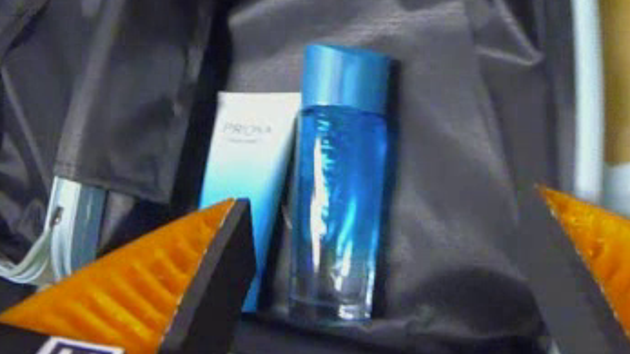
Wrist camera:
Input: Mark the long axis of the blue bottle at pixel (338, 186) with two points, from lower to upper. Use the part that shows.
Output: (326, 322) and (352, 47)
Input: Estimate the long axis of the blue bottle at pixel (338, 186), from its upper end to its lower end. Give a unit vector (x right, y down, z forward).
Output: (-0.10, 1.00, 0.00)
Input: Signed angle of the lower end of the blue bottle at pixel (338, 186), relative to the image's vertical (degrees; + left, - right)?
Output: 5
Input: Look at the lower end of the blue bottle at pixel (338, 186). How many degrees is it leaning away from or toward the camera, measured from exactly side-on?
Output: 1° away
